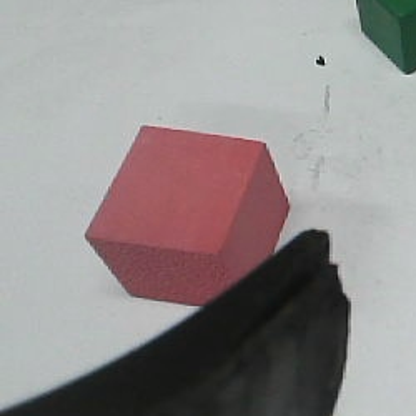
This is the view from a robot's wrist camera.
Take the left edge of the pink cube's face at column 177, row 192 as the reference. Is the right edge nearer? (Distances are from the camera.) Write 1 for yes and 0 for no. 1
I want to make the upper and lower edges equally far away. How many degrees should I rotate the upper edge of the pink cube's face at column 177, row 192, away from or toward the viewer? turn it 33° toward the viewer
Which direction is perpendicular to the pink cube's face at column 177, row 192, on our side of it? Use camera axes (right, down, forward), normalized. (-0.25, -0.51, -0.82)
